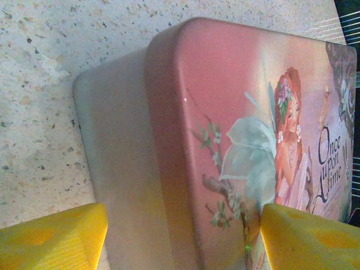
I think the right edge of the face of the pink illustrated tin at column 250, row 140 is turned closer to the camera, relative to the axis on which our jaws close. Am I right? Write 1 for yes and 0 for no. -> 0
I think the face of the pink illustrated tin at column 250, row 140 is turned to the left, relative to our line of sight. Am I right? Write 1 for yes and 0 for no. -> 0
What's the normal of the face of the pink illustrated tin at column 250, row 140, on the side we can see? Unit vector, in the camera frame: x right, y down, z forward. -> [0.67, 0.06, -0.74]
